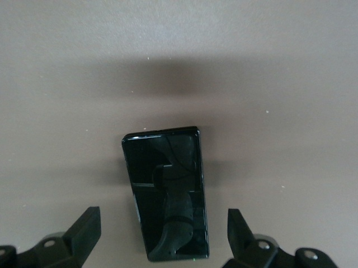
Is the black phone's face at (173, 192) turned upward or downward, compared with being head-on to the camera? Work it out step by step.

Normal (right, down, forward): [0.00, 0.34, -0.94]
Result: Downward

